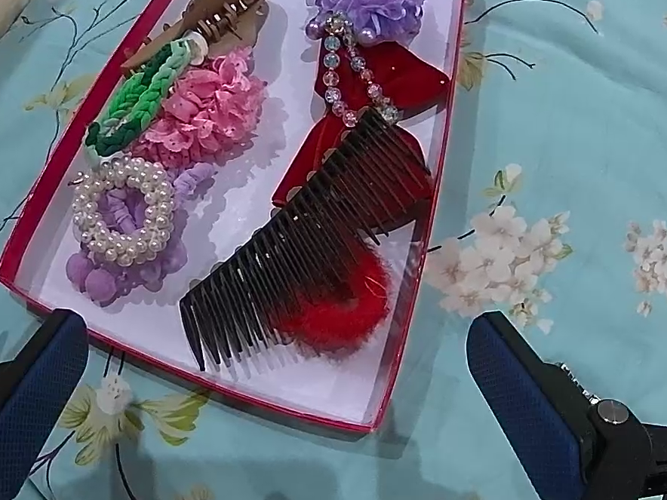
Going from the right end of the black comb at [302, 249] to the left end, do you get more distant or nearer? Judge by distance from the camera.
More distant
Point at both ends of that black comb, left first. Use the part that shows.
[188, 356] and [412, 137]
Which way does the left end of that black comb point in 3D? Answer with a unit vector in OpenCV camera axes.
x=-0.70, y=0.69, z=0.19
